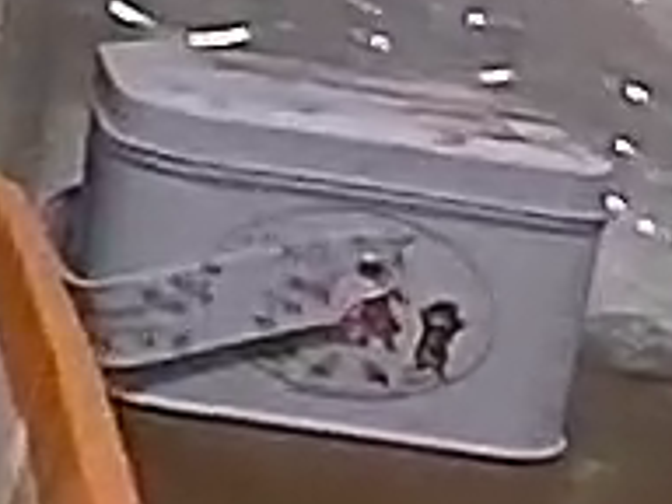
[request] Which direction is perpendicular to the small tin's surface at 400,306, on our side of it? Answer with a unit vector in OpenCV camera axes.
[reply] [0.23, 0.20, -0.95]
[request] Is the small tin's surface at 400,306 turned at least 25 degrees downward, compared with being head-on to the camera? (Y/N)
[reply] N
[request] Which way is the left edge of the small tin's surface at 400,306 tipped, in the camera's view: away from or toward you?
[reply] Toward me
